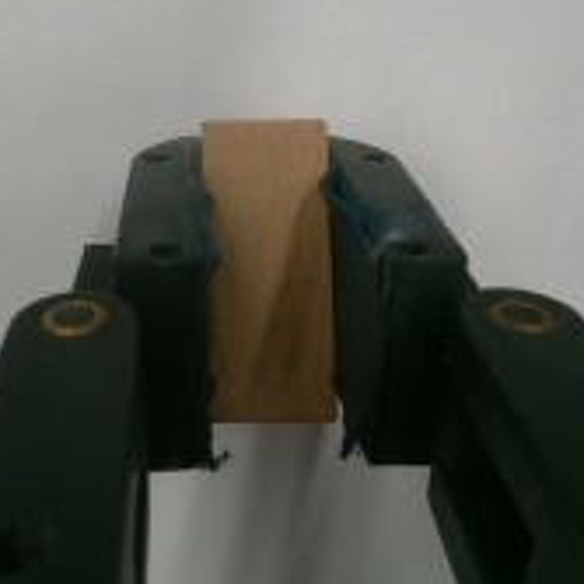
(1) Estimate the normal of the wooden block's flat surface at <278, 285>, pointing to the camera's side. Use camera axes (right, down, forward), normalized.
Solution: (0.08, 0.07, -0.99)
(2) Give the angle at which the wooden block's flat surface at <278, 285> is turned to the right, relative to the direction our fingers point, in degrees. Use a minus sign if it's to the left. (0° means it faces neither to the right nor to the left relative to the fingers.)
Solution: -1
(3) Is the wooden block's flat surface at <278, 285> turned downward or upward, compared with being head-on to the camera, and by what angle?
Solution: 4 degrees downward
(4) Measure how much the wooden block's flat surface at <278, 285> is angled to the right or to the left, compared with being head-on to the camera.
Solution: 3 degrees to the right
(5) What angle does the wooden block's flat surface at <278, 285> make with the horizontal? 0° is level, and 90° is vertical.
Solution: 9 degrees
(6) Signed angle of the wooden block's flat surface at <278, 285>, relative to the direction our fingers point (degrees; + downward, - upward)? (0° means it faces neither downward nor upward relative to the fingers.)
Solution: -16
